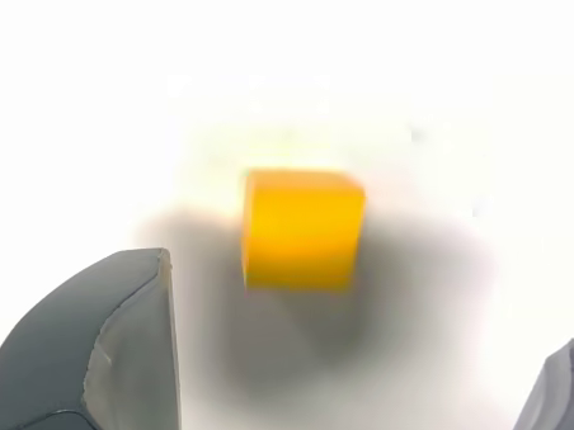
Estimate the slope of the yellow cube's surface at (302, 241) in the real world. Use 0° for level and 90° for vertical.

1 deg

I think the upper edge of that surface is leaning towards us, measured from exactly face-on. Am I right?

yes

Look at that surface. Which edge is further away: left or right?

the right edge

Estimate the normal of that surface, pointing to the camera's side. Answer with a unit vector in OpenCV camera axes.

[0.14, 0.25, -0.96]

